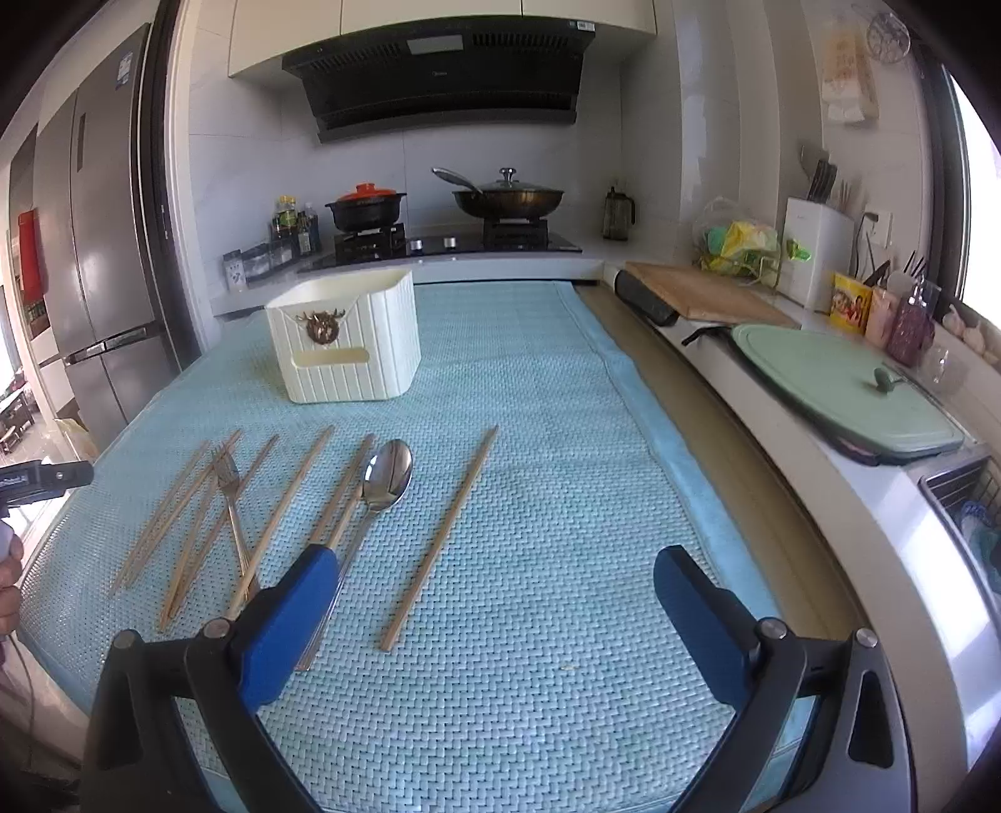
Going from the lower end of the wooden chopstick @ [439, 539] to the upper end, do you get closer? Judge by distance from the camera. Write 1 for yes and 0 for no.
0
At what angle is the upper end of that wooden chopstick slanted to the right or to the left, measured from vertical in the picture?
to the right by 27°
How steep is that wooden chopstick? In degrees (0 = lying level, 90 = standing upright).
1°
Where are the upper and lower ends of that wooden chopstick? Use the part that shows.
[496, 426] and [384, 651]
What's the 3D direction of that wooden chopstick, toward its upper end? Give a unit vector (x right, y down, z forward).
(0.26, -0.50, 0.82)
